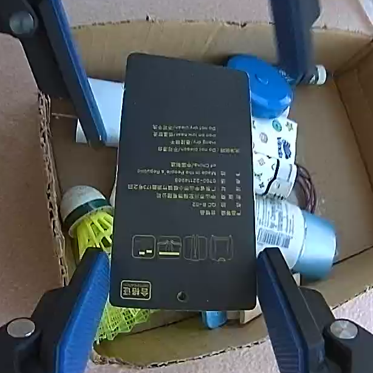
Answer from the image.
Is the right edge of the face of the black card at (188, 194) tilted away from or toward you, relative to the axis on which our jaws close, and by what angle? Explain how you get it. Normal (right, down, forward): x=0.09, y=-0.26, z=-0.96
Line between the fingertips: x=1.00, y=0.00, z=0.02
Result: Away by 4°.
